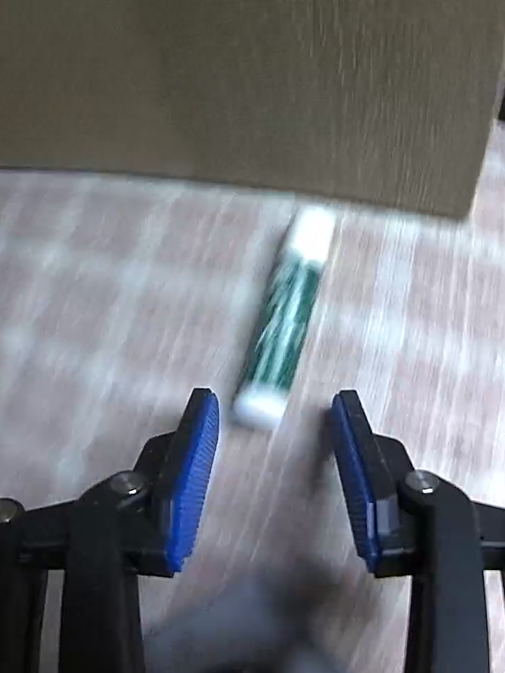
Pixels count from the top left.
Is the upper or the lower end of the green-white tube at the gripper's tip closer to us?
The lower end
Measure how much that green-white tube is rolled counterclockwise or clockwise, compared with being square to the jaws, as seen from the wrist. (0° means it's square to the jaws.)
21 degrees clockwise
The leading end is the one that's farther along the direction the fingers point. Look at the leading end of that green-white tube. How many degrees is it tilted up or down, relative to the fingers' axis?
50 degrees up
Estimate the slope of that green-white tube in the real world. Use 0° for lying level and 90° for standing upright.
7 degrees
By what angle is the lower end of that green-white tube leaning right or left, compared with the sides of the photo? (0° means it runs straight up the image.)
17 degrees left
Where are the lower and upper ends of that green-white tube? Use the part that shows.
(251, 429) and (318, 205)
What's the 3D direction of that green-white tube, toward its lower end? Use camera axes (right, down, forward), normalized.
(-0.30, 0.91, -0.31)
